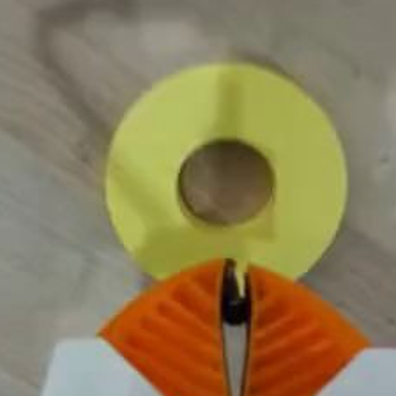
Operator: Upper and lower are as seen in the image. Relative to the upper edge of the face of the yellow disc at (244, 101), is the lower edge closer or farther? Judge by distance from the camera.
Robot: Farther
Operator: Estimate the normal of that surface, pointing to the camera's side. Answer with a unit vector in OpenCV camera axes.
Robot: x=-0.03, y=0.29, z=-0.96
